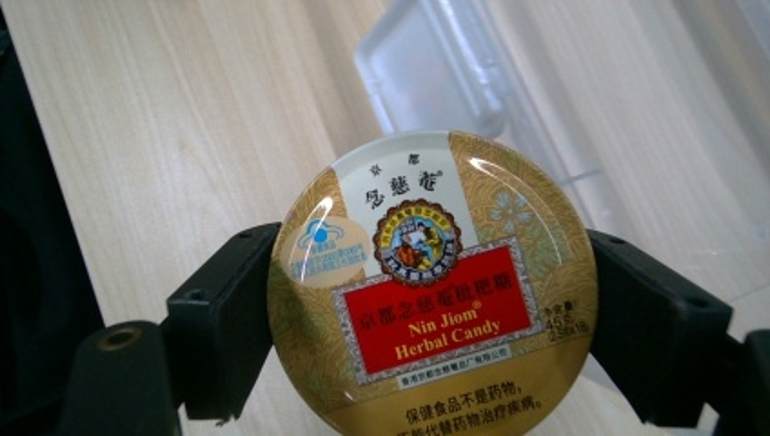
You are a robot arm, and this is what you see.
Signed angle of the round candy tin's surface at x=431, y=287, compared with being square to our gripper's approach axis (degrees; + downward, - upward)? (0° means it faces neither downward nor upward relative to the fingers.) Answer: -19
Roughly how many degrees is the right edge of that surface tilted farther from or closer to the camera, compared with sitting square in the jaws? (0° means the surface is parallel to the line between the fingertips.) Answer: Closer by 1 degree
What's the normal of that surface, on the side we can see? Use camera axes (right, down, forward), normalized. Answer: [-0.01, -0.01, -1.00]
